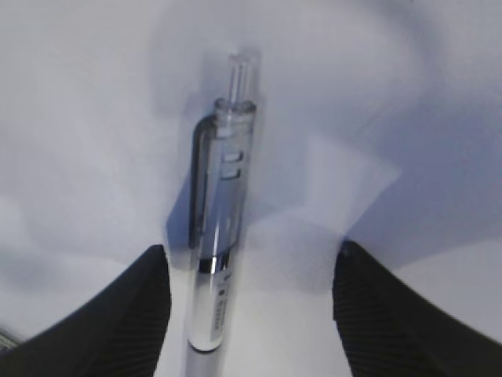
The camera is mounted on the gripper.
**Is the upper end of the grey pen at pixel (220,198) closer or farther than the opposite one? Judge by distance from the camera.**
closer

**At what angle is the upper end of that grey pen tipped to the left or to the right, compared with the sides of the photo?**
right by 7°

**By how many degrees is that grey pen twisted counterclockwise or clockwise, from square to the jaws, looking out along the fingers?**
CW by 7°

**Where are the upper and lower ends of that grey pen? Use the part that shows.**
(236,55) and (201,352)

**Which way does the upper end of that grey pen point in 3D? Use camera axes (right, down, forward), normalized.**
x=0.13, y=-0.90, z=-0.43

